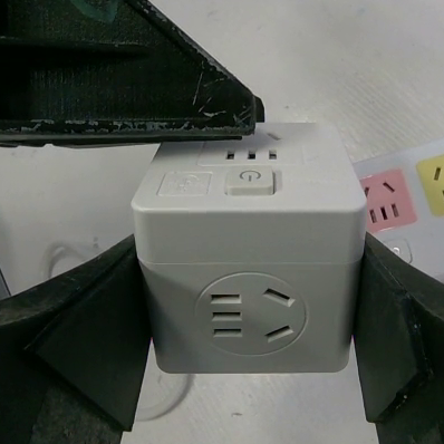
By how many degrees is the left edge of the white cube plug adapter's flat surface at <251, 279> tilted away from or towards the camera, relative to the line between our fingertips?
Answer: 0 deg
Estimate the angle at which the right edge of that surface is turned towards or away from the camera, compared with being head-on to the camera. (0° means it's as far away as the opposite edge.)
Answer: Towards by 3 deg
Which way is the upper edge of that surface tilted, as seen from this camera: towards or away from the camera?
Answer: Towards
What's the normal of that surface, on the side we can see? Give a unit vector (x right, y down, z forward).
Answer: x=-0.10, y=0.50, z=-0.86
